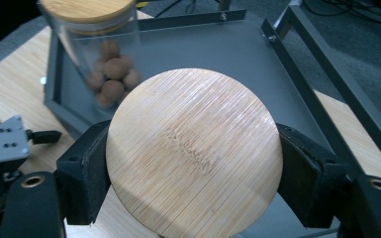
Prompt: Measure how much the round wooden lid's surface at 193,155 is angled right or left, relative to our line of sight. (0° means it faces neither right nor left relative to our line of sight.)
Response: 7 degrees right

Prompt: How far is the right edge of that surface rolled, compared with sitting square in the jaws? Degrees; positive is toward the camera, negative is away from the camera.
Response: 0

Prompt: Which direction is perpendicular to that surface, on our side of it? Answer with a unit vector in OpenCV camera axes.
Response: (0.10, -0.19, -0.98)

